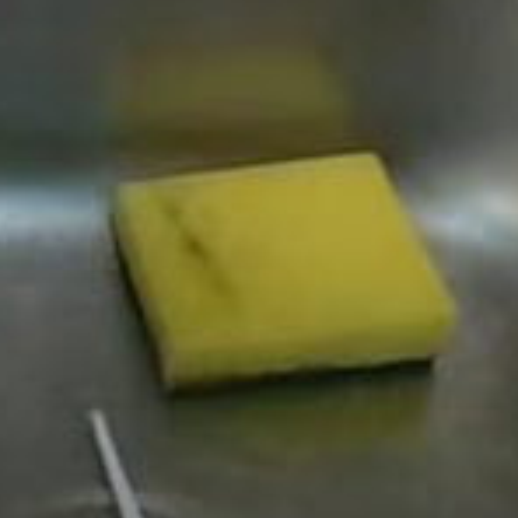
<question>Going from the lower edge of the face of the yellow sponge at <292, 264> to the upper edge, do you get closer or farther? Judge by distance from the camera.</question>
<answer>farther</answer>
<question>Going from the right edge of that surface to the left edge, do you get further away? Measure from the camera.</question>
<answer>no</answer>
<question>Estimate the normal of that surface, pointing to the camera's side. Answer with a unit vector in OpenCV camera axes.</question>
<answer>[0.21, -0.56, -0.80]</answer>
